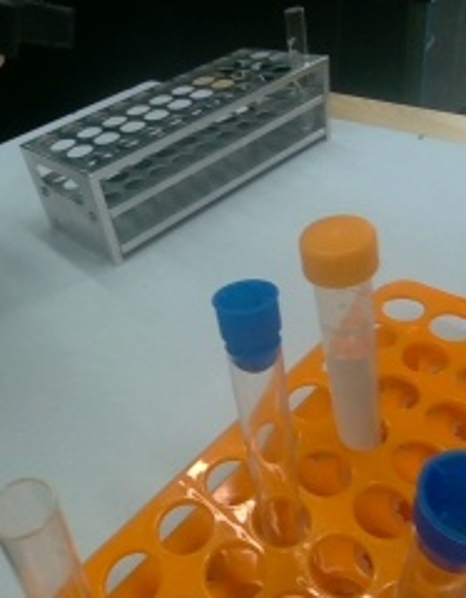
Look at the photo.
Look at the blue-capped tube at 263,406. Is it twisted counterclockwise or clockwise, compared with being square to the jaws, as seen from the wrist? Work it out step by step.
Ends: lower 285,545; upper 244,280
Axis, upper to lower (right, down, forward): x=0.14, y=0.83, z=0.55
Fingers: x=-0.06, y=-0.31, z=0.95
Result: Counterclockwise
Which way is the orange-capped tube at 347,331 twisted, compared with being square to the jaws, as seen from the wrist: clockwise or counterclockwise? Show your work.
Ends: lower 362,450; upper 333,216
Axis, upper to lower (right, down, forward): x=0.22, y=0.77, z=0.60
Fingers: x=-0.06, y=-0.31, z=0.95
Result: Counterclockwise
